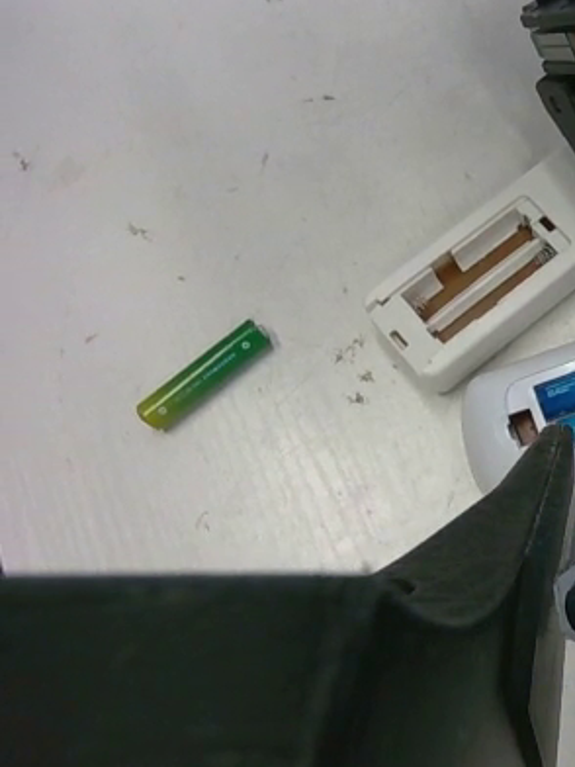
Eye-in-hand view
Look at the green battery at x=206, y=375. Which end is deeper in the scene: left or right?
The left end
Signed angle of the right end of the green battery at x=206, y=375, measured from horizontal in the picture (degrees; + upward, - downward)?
37
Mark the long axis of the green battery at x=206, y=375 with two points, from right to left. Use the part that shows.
x=264, y=330 and x=144, y=422
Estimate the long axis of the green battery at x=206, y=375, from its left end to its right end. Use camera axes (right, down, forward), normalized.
x=0.76, y=-0.64, z=-0.11
